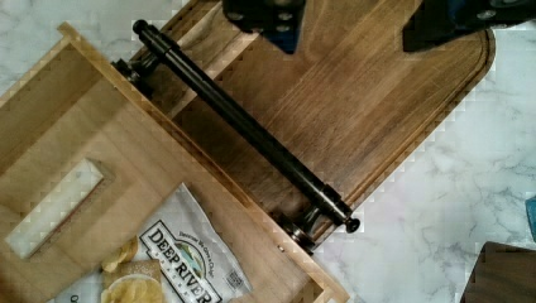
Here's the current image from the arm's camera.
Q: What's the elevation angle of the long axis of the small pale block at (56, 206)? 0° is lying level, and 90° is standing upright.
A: 4°
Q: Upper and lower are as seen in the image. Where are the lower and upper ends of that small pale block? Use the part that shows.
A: (12, 252) and (96, 165)
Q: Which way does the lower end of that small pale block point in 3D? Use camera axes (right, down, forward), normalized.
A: [-0.66, 0.74, -0.13]
